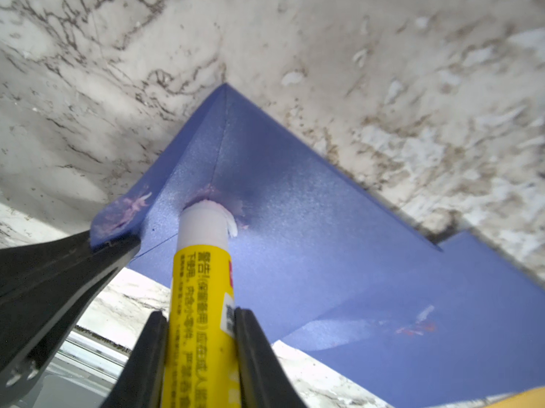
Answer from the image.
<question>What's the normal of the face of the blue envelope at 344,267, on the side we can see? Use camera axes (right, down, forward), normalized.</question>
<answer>(0.08, 0.56, -0.82)</answer>
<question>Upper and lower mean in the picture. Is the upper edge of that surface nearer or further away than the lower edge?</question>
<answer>nearer</answer>
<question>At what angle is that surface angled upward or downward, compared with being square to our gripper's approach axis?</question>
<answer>5 degrees down</answer>
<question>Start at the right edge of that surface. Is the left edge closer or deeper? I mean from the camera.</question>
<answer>closer</answer>
